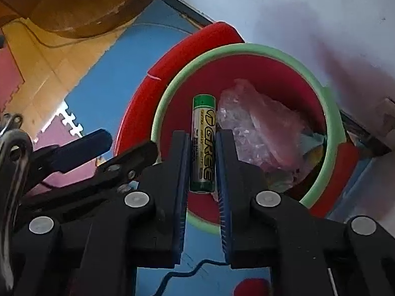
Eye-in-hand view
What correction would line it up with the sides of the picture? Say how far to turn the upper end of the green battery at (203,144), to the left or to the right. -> Turn it 1° left.
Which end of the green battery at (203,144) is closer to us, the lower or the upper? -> Lower.
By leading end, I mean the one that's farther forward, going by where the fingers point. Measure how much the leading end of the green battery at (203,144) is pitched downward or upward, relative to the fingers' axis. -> 37° up.
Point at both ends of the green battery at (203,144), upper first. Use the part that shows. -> (204,94) and (202,193)
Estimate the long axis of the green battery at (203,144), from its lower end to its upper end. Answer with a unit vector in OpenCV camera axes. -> (0.03, -0.93, 0.37)
